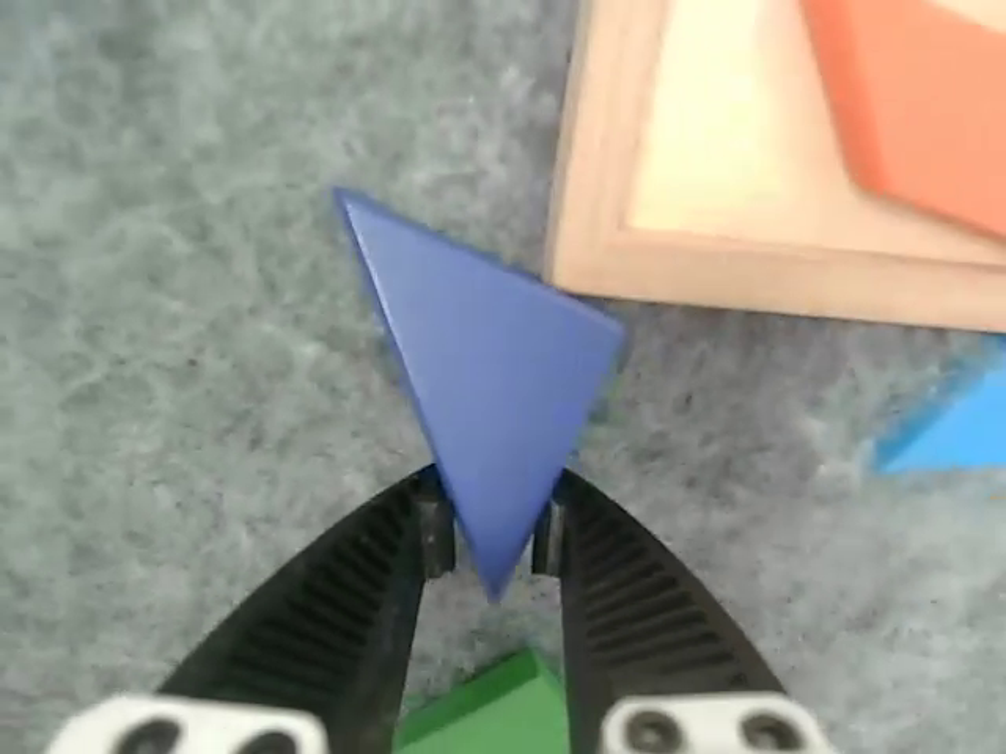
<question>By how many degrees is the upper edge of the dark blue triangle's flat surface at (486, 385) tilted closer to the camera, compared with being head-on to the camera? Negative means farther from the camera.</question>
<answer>15</answer>
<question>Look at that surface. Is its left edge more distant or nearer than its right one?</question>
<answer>nearer</answer>
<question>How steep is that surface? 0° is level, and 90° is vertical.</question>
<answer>11 degrees</answer>
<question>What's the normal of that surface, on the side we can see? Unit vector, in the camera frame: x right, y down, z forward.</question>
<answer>[0.16, 0.25, -0.95]</answer>
